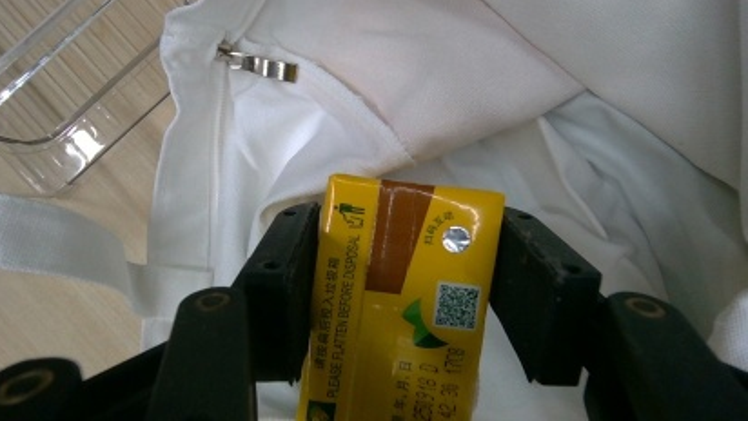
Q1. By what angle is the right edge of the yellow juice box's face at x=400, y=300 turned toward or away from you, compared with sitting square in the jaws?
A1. Toward by 1 degree.

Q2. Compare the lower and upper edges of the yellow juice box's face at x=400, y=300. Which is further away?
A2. Lower.

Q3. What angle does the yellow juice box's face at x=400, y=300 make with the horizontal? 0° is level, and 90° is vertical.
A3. 6 degrees.

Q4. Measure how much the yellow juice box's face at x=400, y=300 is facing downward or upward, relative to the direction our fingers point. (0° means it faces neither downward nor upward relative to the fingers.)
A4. Up by 13 degrees.

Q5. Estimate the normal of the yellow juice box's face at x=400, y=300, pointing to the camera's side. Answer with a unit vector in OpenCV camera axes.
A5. [0.02, 0.10, -1.00]

